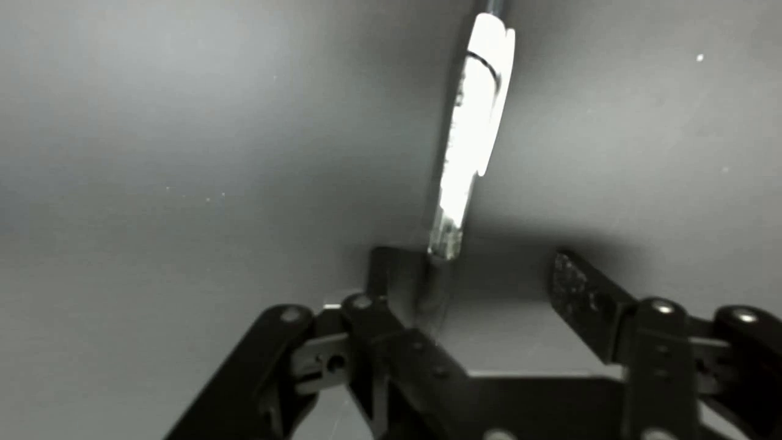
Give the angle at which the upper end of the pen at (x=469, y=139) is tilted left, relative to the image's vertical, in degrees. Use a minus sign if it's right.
-14

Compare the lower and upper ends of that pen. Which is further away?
lower

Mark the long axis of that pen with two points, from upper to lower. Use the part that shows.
(x=503, y=0) and (x=439, y=262)

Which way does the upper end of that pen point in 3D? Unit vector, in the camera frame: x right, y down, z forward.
[0.17, -0.91, -0.39]

